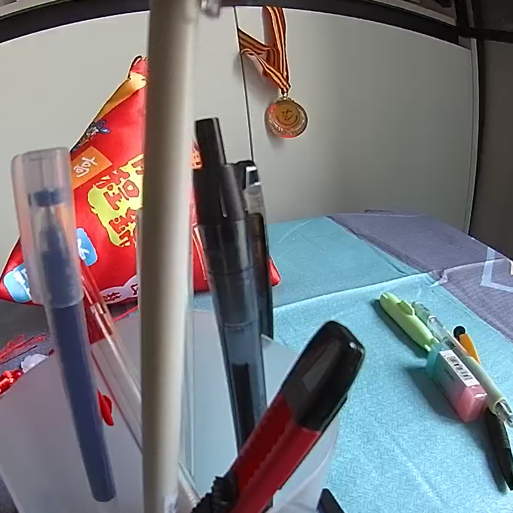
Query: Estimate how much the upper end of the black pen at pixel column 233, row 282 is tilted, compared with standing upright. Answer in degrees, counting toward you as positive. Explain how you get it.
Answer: Ends: upper column 203, row 119; lower column 254, row 447
Axis, lower to upper (right, down, forward): [-0.12, -0.96, -0.25]
Up: [-0.02, -0.92, -0.40]
Result: -9
